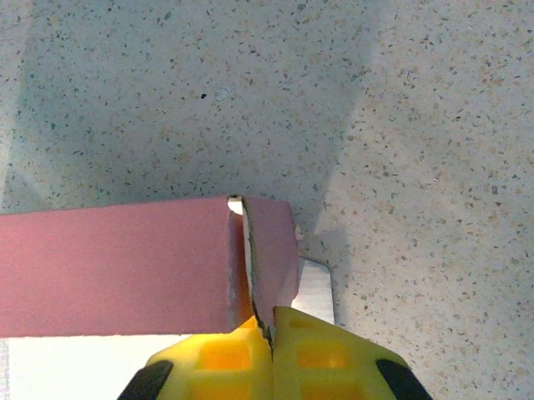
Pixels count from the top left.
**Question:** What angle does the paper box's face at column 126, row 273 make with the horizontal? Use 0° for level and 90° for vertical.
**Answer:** 8 deg

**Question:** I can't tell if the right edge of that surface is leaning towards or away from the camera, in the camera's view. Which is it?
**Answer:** towards the camera

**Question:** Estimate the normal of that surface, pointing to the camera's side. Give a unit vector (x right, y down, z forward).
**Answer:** (-0.14, -0.18, -0.97)

